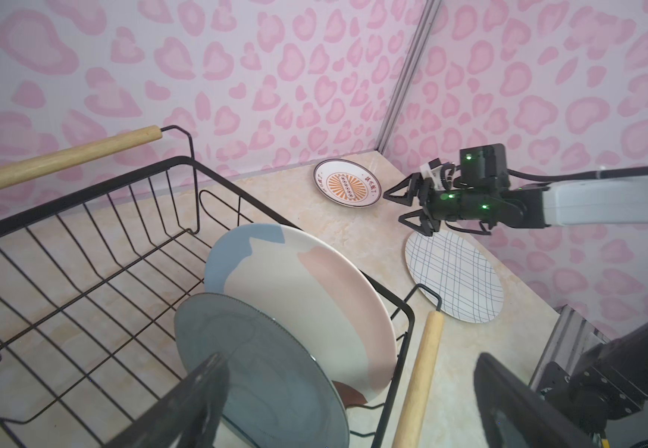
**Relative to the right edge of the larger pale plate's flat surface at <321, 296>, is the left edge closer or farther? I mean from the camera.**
Farther

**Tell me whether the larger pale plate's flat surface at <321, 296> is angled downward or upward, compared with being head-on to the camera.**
Downward

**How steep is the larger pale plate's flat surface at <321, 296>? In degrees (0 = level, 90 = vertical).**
76°

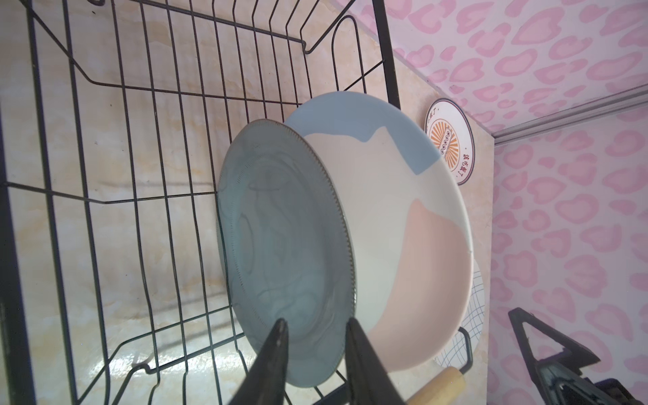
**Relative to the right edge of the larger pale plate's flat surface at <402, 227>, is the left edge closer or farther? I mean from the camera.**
Farther

